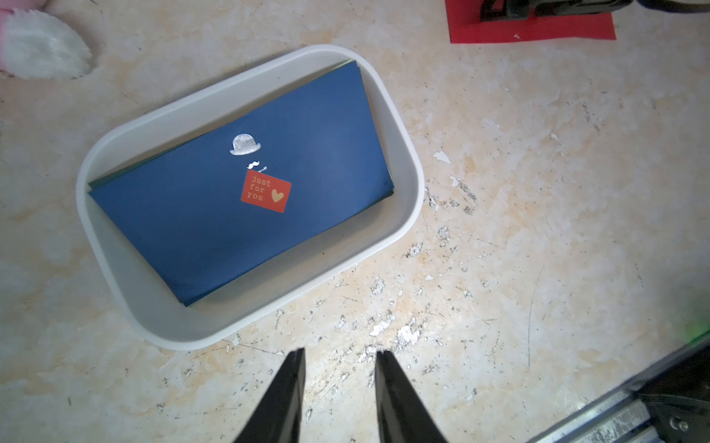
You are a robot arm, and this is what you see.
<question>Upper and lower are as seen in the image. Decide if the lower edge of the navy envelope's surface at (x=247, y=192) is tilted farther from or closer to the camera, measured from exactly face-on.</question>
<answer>Farther from the camera</answer>
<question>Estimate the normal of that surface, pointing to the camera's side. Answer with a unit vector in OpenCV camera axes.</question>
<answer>[0.33, 0.32, -0.89]</answer>
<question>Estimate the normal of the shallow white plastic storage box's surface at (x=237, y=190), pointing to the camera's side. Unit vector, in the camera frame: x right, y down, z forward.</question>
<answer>[0.33, 0.32, -0.89]</answer>
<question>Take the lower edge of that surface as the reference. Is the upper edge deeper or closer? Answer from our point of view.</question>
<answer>Closer</answer>
